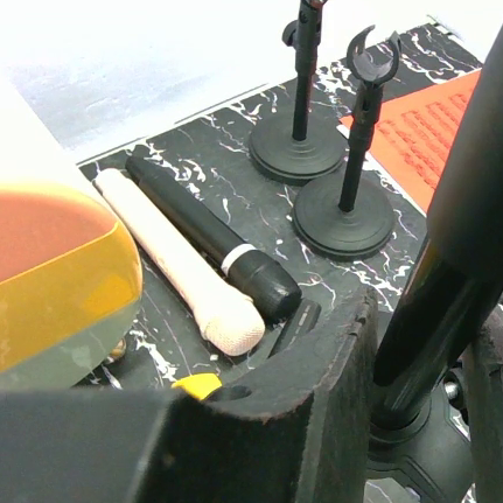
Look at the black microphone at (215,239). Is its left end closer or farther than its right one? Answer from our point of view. Farther
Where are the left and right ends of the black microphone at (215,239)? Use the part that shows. (128,158) and (294,311)
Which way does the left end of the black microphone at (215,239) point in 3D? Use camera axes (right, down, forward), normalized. x=-0.62, y=-0.59, z=0.51
